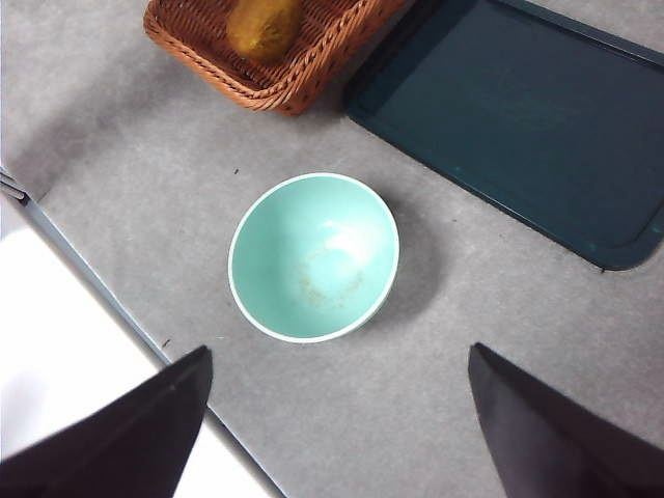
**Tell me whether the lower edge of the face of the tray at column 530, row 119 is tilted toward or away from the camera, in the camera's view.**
Toward.

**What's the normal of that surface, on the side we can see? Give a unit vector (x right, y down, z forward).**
(-0.28, -0.32, -0.90)

